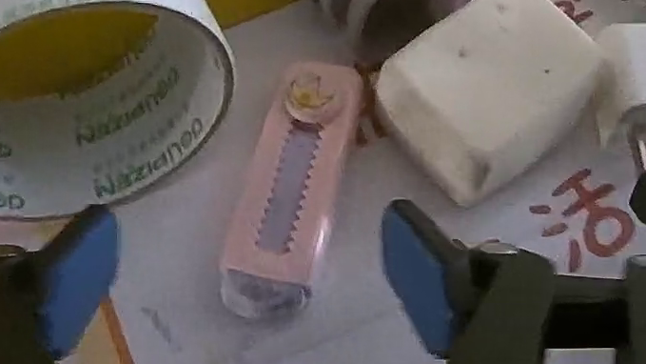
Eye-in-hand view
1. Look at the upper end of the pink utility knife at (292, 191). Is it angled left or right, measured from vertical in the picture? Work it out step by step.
Ends: upper (330, 60); lower (252, 321)
Result: right
